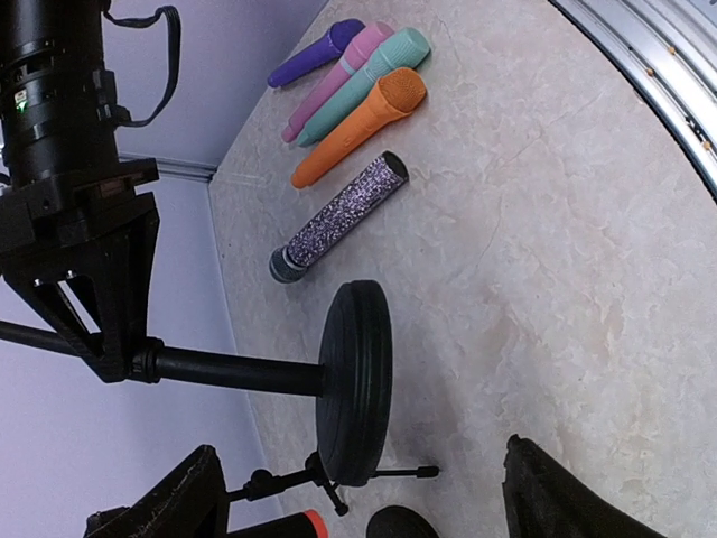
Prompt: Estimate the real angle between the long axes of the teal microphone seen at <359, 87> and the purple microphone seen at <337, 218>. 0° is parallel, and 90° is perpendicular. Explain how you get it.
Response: Ends: right <420, 32>; left <300, 146>
Axis, left to right (right, down, forward): x=0.57, y=-0.25, z=-0.78
Other ends: right <400, 160>; left <274, 278>
Other axis, left to right: x=0.63, y=-0.49, z=-0.60
Result: 18 deg.

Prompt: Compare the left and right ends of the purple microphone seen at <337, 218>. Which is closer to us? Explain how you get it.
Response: Ends: right <400, 160>; left <274, 278>
Axis, left to right (right, down, forward): x=0.63, y=-0.49, z=-0.60
Result: The right end.

